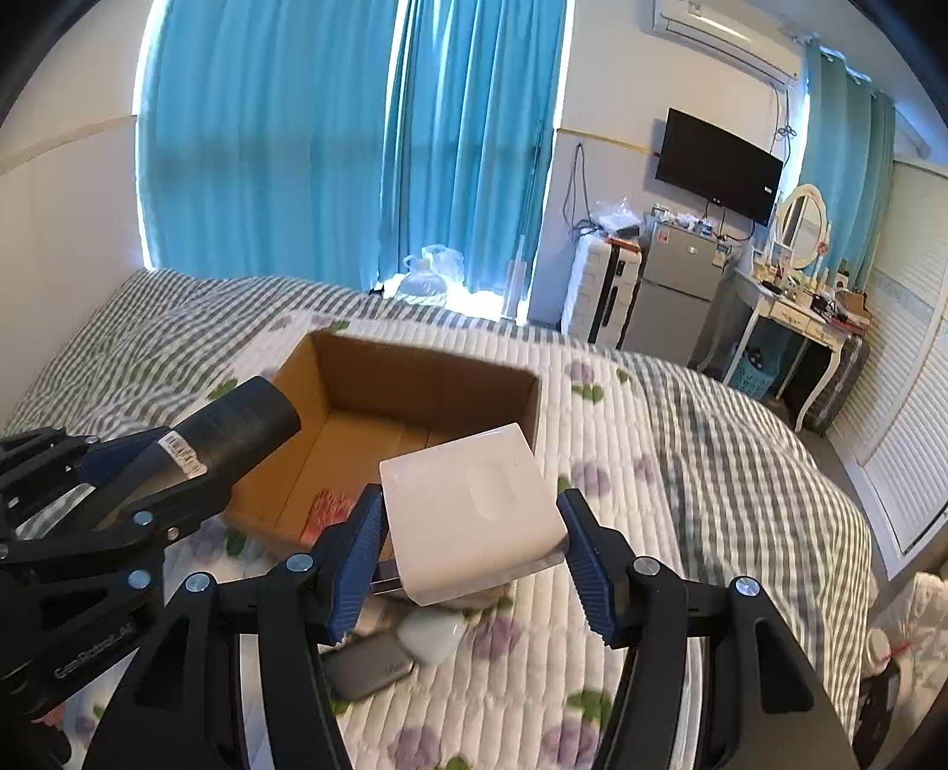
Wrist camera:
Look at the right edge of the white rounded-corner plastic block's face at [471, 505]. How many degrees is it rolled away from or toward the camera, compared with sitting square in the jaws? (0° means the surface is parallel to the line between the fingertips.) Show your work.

Normal (right, down, forward): x=-0.08, y=-0.72, z=-0.69
Line between the fingertips: x=1.00, y=0.00, z=0.00
Result: Toward by 5°.

